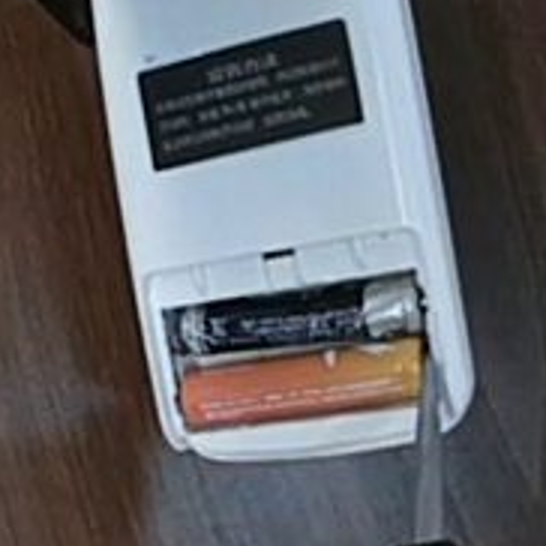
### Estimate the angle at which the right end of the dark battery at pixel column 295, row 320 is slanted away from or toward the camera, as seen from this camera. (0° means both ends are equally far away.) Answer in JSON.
{"direction": "toward", "degrees": 17}

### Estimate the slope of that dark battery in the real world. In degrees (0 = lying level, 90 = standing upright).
28°

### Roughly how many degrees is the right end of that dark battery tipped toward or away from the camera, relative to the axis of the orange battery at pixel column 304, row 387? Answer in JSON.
{"direction": "none", "degrees": 0}

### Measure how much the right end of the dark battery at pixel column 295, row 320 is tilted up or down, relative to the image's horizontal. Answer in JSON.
{"direction": "up", "degrees": 8}

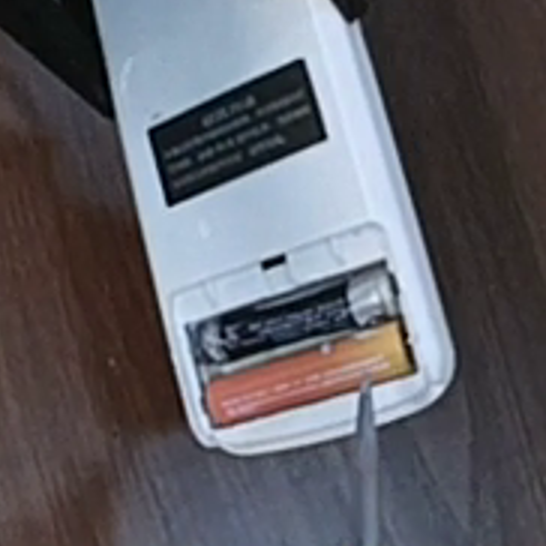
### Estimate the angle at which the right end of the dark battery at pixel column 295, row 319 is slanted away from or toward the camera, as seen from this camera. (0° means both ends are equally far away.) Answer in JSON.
{"direction": "toward", "degrees": 24}

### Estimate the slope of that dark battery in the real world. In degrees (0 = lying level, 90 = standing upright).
36°

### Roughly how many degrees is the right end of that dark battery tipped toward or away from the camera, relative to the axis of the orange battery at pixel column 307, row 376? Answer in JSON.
{"direction": "none", "degrees": 0}

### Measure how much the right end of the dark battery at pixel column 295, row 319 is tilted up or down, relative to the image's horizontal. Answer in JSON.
{"direction": "up", "degrees": 16}

